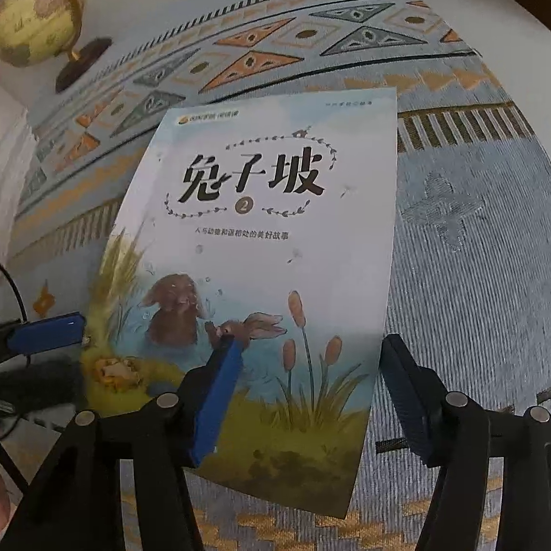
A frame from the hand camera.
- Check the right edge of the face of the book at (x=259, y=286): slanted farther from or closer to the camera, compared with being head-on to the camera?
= Closer to the camera
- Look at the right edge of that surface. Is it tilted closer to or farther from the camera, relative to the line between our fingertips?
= Closer to the camera
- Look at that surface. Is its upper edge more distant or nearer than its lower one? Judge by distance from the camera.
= More distant
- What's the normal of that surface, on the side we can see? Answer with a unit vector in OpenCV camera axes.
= (-0.31, -0.25, -0.92)
